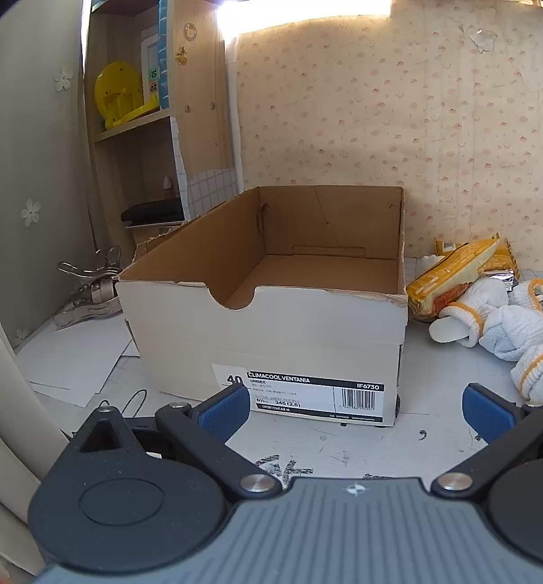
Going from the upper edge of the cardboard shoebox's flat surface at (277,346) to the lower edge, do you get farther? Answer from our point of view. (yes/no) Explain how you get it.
Normal (right, down, forward): (-0.33, 0.48, -0.81)
Result: Yes
